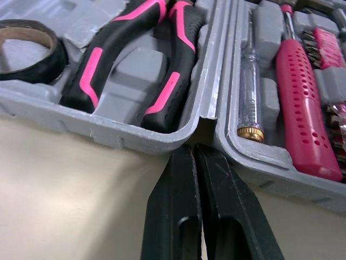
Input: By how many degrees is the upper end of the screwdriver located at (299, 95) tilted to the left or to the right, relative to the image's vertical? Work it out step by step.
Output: Ends: upper (283, 5); lower (314, 182)
Result: 10 degrees left
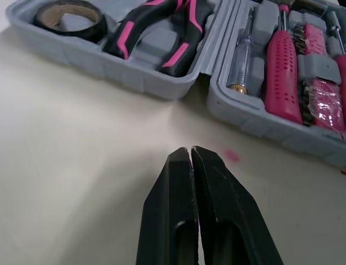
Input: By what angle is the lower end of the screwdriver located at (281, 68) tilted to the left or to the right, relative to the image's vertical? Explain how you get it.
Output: Ends: lower (281, 124); upper (282, 4)
Result: 1 degree left
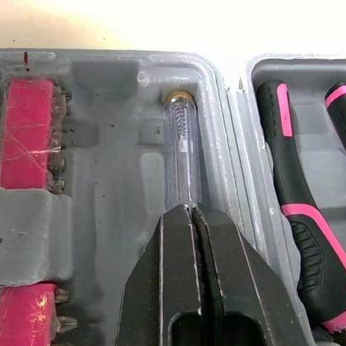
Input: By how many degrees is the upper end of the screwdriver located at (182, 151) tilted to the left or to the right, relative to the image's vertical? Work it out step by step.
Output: Ends: upper (181, 90); lower (183, 209)
Result: 1 degree left
